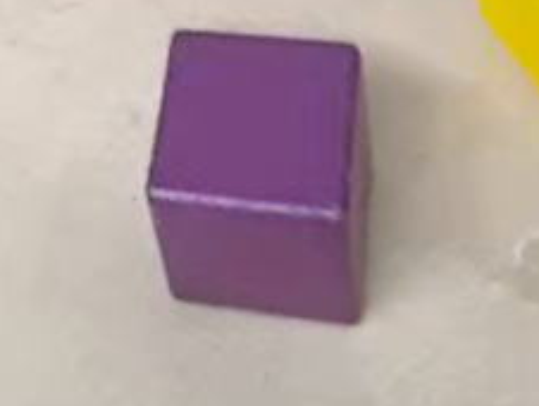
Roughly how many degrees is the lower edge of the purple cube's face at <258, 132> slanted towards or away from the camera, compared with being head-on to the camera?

Towards the camera by 34 deg.

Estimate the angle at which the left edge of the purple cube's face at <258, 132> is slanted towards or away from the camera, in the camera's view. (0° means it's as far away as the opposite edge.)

Away from the camera by 6 deg.

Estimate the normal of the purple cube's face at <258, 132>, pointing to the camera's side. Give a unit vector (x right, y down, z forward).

x=-0.08, y=-0.52, z=-0.85

